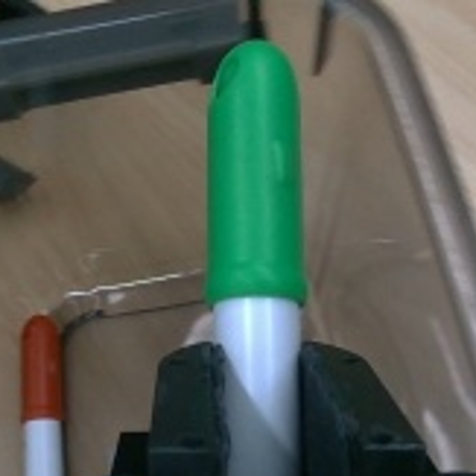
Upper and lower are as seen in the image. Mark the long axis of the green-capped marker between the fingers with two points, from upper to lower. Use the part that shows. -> (259, 39) and (251, 305)
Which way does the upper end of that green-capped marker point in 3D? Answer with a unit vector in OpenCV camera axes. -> [0.03, -0.93, 0.37]
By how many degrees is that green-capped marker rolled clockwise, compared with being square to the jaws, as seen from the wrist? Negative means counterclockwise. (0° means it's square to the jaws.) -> 3
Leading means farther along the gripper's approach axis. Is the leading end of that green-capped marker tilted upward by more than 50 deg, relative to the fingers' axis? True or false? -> true
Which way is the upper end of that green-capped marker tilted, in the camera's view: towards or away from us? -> away from us
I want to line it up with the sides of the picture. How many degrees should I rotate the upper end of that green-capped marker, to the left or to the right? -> turn it to the left by 2 deg
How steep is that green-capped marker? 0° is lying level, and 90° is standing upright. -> 9 deg
